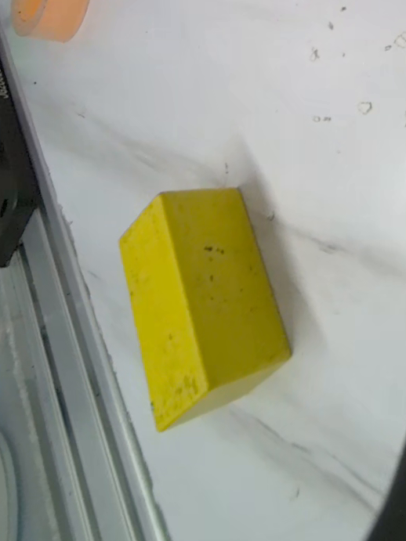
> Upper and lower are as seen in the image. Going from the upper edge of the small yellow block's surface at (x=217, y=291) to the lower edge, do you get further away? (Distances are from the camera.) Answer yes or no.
No
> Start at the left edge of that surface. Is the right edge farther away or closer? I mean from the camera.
Farther away
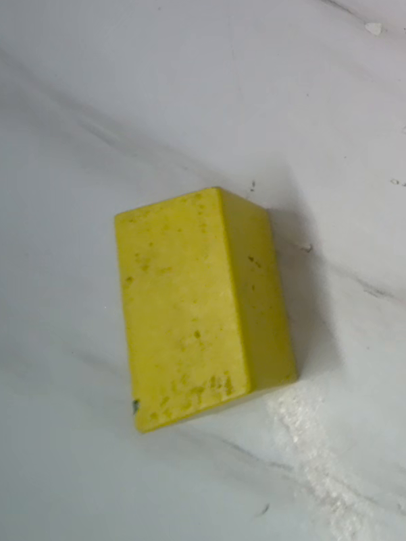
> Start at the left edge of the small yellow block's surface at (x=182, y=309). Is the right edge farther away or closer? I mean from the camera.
Closer
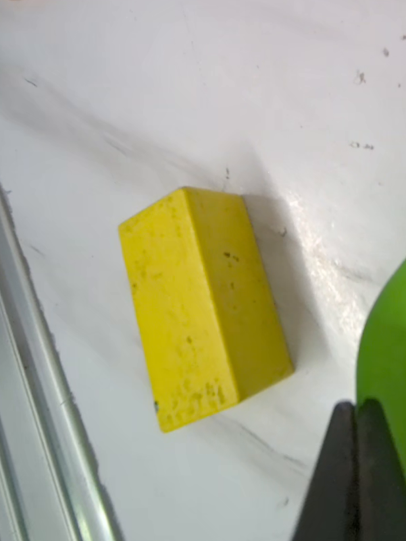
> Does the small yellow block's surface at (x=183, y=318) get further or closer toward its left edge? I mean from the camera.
Further
